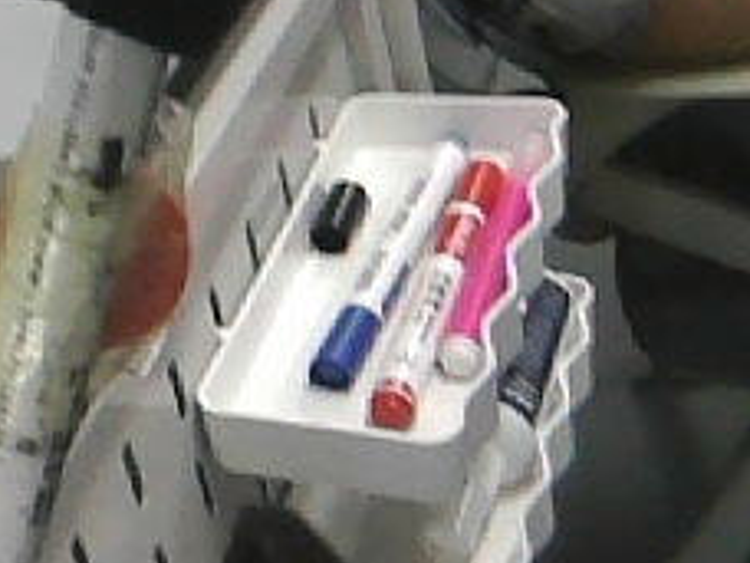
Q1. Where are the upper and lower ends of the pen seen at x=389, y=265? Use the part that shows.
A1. x=456, y=140 and x=324, y=389

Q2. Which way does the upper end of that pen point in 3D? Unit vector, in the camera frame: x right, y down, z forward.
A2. [0.32, -0.60, 0.73]

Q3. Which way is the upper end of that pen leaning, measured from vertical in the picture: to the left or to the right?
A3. right

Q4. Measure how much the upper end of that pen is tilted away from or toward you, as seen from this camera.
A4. 48 degrees away

